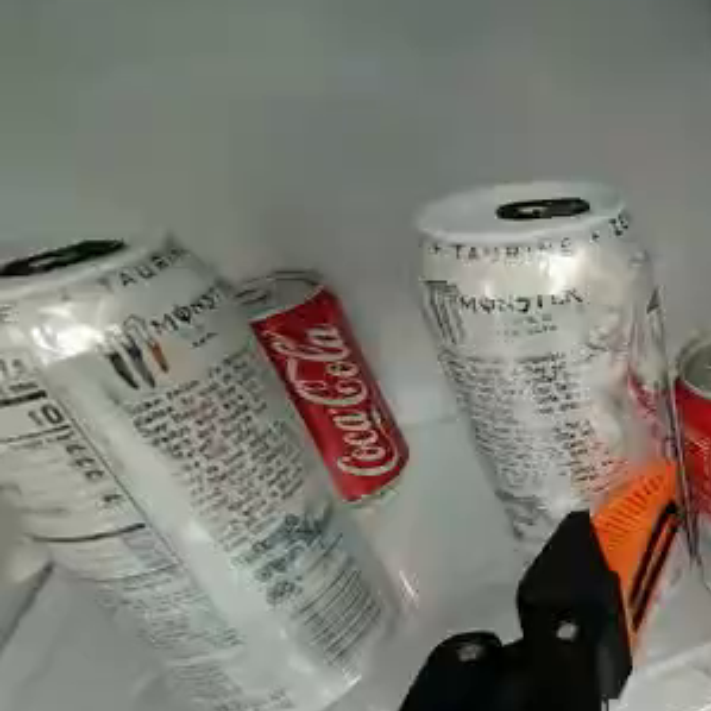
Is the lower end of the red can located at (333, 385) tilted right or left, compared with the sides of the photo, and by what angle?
Right by 27 degrees.
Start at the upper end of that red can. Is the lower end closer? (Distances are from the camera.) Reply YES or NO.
NO
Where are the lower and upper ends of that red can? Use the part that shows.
(385, 489) and (277, 273)
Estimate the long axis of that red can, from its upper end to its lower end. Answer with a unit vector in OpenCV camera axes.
x=0.33, y=0.88, z=0.34
